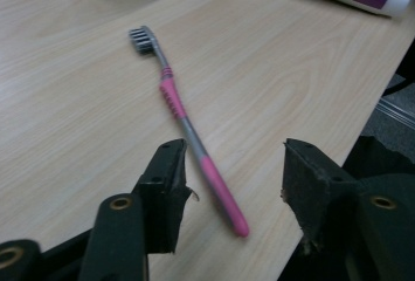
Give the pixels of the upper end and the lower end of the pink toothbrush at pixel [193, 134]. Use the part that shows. [141, 25] and [242, 238]
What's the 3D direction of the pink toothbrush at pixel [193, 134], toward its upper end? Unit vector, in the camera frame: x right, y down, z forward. x=-0.39, y=-0.78, z=0.49
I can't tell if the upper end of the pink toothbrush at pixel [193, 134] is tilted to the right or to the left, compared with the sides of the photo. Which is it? to the left
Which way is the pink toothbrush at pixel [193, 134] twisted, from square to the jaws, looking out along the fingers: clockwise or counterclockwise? counterclockwise
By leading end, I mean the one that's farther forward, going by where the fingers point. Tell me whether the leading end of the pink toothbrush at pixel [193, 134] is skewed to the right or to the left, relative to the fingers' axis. to the left
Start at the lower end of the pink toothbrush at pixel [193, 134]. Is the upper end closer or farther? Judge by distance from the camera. farther
